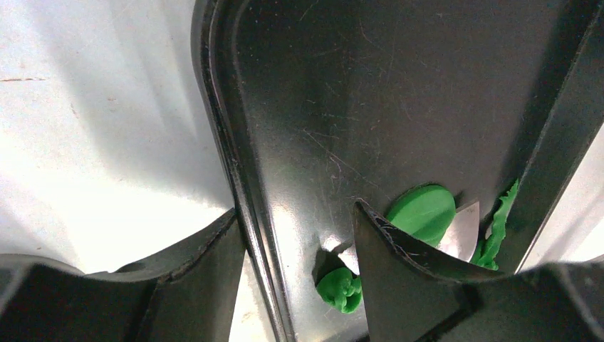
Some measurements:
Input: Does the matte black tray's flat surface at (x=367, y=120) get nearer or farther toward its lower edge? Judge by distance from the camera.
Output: Farther
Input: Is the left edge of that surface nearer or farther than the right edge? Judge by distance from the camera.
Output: Nearer
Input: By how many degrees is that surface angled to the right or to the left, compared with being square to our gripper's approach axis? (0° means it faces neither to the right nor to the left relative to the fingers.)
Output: To the right by 25°
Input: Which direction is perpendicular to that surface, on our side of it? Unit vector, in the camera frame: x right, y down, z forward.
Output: [0.41, 0.51, -0.76]
